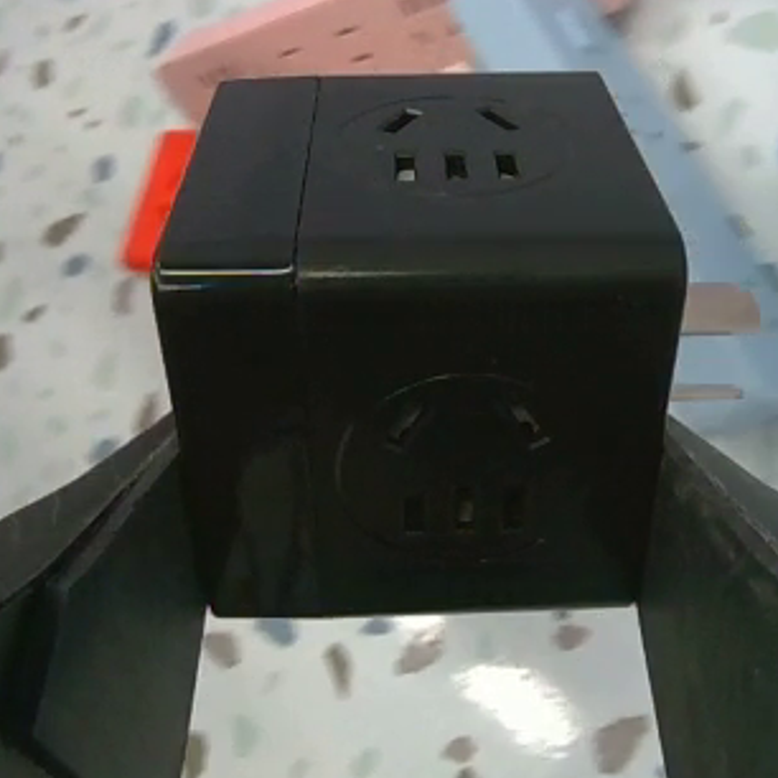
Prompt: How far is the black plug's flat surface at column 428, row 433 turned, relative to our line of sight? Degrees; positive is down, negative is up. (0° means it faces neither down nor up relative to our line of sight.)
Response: 37

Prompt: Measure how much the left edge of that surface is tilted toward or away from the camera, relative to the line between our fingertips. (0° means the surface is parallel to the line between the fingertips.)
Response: 3° toward

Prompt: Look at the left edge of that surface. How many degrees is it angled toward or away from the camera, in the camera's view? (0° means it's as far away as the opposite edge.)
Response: 4° toward

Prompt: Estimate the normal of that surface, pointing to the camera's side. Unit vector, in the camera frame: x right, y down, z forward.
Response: [0.02, 0.56, -0.83]

